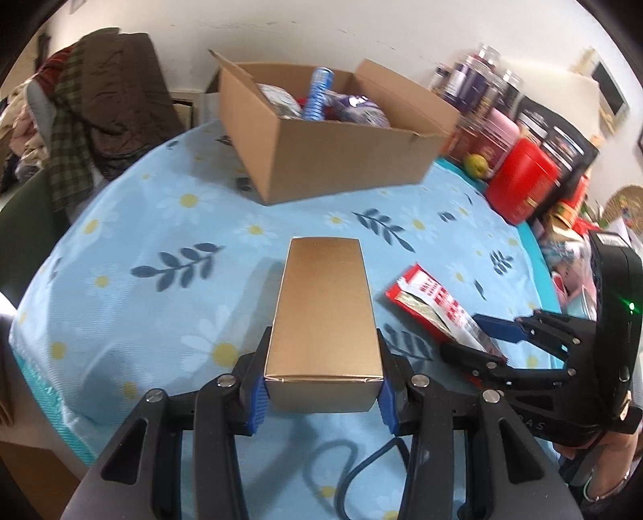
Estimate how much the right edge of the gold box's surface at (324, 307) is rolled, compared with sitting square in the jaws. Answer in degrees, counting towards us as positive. 1
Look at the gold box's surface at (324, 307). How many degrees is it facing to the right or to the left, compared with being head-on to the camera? 1° to the right
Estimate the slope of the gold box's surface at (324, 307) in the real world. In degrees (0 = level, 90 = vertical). 21°
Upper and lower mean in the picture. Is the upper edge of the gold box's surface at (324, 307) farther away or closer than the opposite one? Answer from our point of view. farther away
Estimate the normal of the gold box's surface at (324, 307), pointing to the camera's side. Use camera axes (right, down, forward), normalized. [0.00, -0.80, -0.60]
